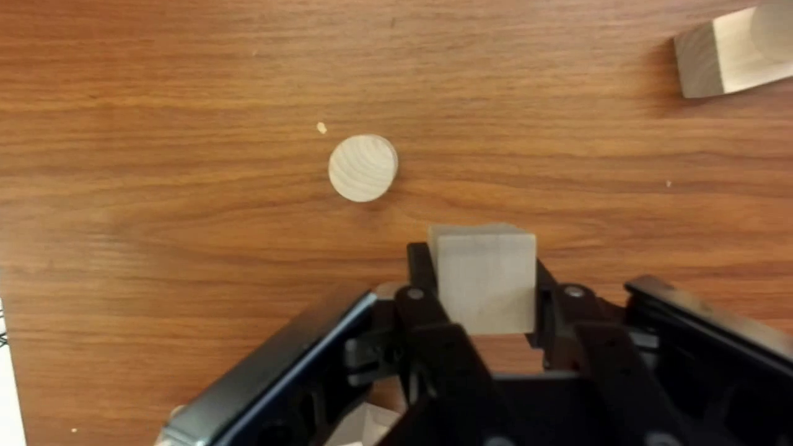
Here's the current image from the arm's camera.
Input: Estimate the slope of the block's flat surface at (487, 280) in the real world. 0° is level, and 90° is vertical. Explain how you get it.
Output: Normal (right, down, forward): x=-0.01, y=0.05, z=-1.00
Up: x=-0.09, y=0.19, z=-0.98
Result: 9 degrees.
